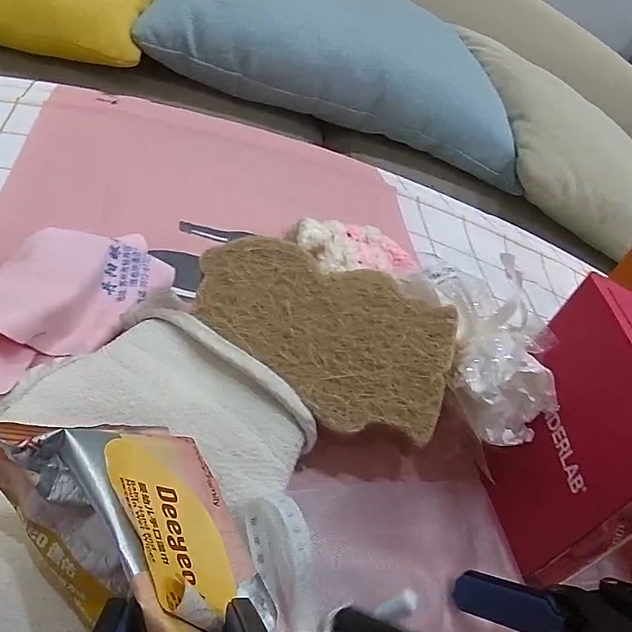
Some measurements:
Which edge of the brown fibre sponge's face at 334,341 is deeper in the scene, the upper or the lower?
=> Upper.
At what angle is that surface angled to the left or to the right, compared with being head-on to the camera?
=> Right by 7 degrees.
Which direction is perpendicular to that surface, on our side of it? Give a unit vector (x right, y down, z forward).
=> [0.09, -0.37, -0.93]
